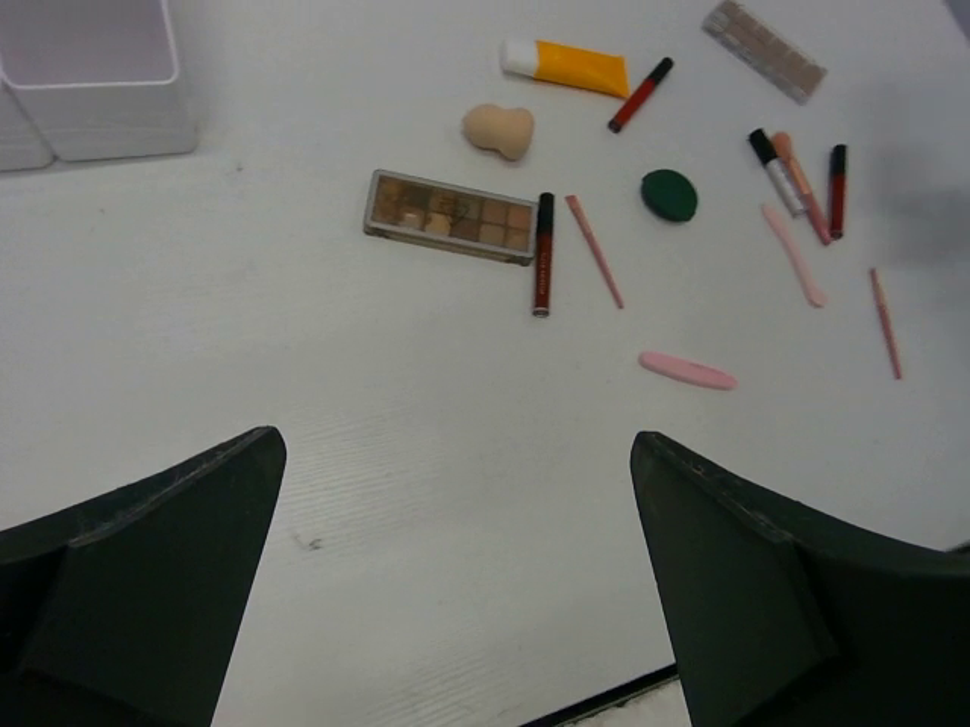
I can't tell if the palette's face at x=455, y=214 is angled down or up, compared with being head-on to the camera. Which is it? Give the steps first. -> Normal (right, down, forward): (0.22, -0.28, -0.93)
Result: up
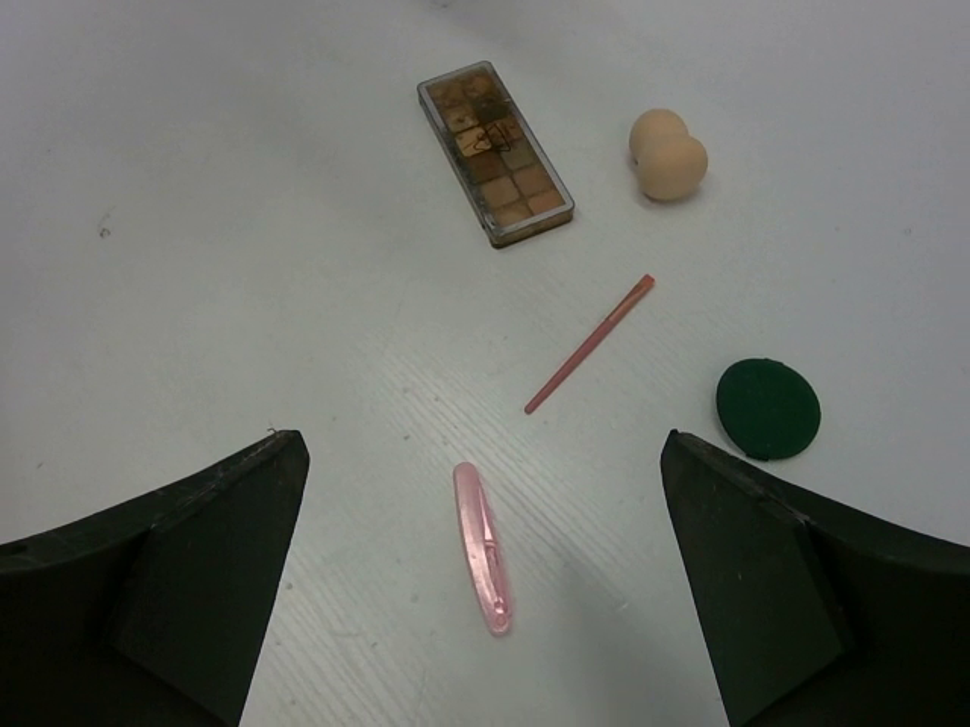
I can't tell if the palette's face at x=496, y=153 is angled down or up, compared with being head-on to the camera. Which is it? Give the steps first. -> Normal (right, down, forward): (-0.05, -0.35, -0.94)
Result: up
